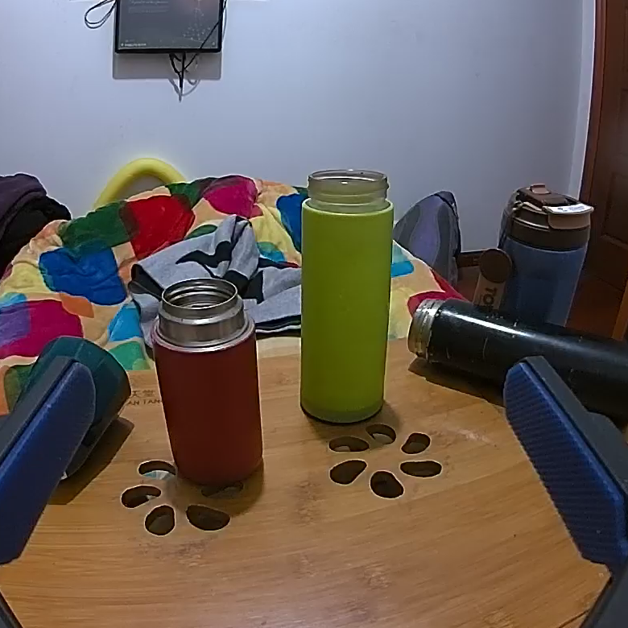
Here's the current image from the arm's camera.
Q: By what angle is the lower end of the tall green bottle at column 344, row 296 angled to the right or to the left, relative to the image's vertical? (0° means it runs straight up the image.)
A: 3° left
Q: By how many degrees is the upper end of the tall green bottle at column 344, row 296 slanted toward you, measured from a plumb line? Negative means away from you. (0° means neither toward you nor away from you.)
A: -2
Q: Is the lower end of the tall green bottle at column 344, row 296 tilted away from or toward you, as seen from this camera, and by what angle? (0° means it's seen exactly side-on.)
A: 24° away
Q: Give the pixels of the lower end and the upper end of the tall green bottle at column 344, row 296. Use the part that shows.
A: column 337, row 422 and column 349, row 170
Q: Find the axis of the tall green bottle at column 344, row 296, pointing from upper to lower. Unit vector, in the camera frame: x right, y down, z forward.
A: x=-0.02, y=0.91, z=0.42
